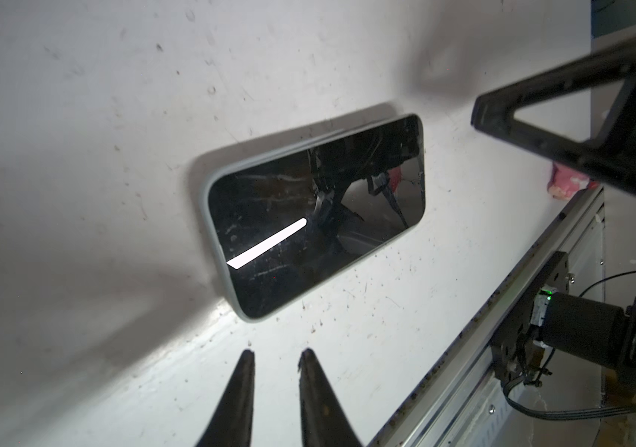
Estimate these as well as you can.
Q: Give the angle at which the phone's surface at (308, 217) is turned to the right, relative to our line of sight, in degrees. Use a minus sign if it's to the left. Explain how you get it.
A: Normal (right, down, forward): (0.60, 0.17, -0.78)
Result: 35
